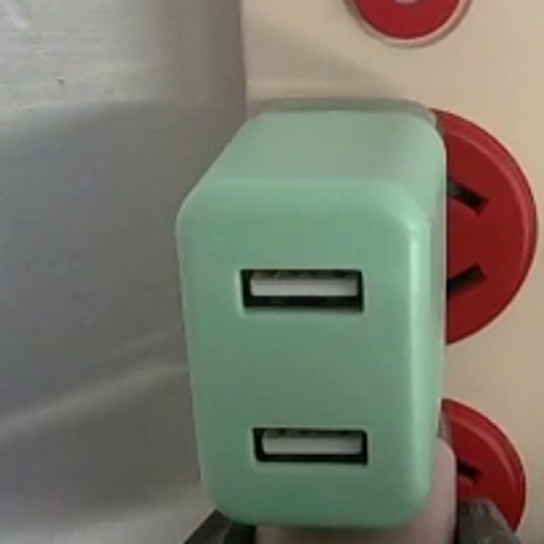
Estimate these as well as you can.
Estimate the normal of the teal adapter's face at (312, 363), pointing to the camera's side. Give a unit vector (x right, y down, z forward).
x=-0.08, y=0.36, z=-0.93

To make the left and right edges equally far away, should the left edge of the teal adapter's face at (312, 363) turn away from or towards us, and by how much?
turn it 3 degrees towards us

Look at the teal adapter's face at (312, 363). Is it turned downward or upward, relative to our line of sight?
downward

